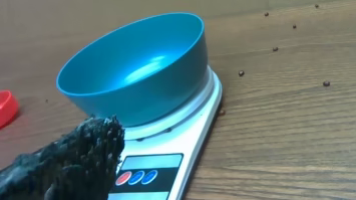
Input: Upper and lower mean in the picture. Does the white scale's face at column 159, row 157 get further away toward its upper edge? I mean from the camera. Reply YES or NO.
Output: YES
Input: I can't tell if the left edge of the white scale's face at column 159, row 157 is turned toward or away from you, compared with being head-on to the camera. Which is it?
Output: Away.
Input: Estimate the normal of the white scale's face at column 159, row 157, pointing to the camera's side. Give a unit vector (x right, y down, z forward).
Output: (-0.38, -0.70, -0.61)
